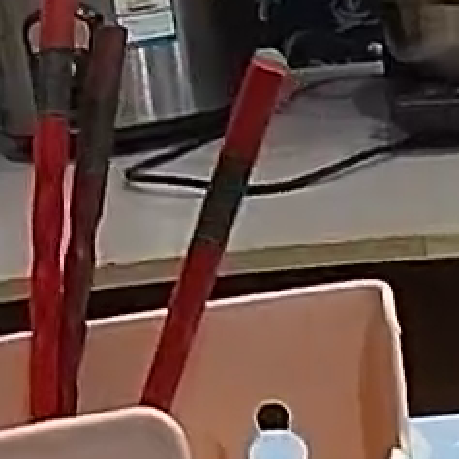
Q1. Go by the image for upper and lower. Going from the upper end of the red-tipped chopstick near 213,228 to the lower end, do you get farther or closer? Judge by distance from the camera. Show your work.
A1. Ends: lower 155,408; upper 273,51
Axis, upper to lower (right, down, forward): (-0.29, 0.91, 0.30)
Result: farther

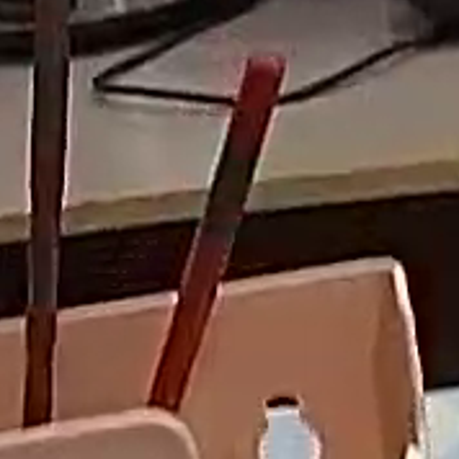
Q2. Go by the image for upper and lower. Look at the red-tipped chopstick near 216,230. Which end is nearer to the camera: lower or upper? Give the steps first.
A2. Ends: upper 269,50; lower 161,411
Axis, lower to upper (right, down, forward): (0.28, -0.90, -0.32)
Result: the upper end

